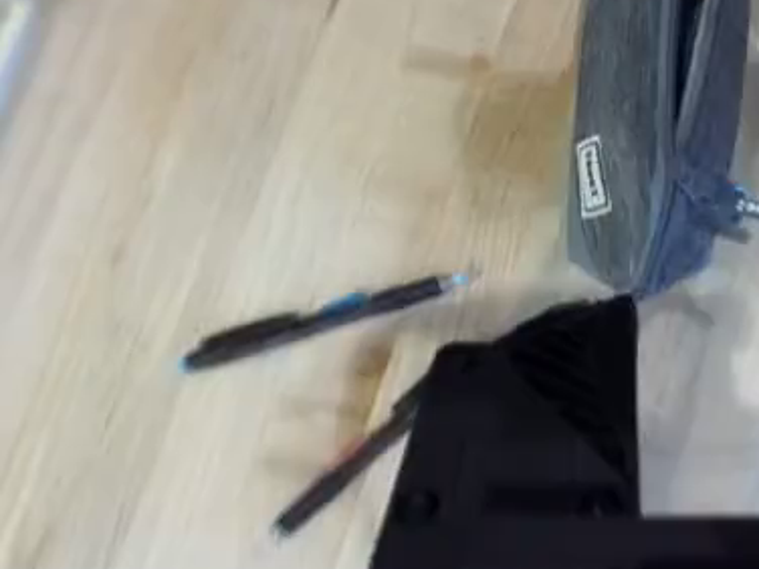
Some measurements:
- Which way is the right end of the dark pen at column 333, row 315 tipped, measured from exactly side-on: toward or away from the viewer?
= Toward
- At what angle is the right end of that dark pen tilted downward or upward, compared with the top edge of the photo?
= Up by 16 deg
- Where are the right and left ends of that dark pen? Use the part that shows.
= column 467, row 277 and column 179, row 359
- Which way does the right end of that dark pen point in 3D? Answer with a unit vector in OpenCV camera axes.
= (0.93, -0.27, -0.23)
